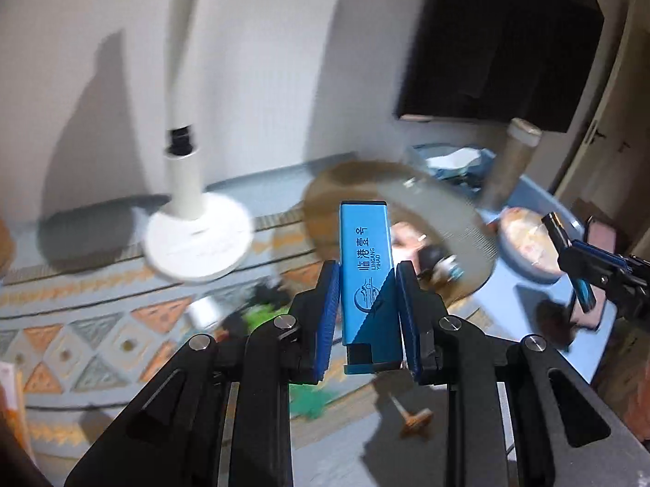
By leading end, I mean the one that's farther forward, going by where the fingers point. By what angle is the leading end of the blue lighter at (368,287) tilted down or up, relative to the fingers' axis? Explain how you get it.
Ends: upper (360,200); lower (375,372)
Axis, lower to upper (right, down, forward): (0.00, -0.90, 0.43)
Fingers: (0.12, -0.42, 0.90)
Result: up by 40 deg
